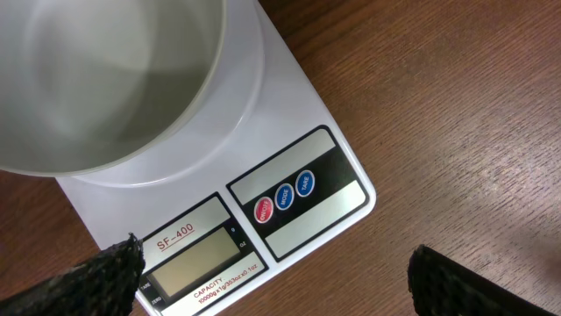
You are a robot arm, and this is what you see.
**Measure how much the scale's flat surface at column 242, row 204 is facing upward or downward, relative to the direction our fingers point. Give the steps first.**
Normal (right, down, forward): x=0.09, y=0.06, z=-0.99
Fingers: x=0.01, y=-0.44, z=0.90
Result: 23° upward

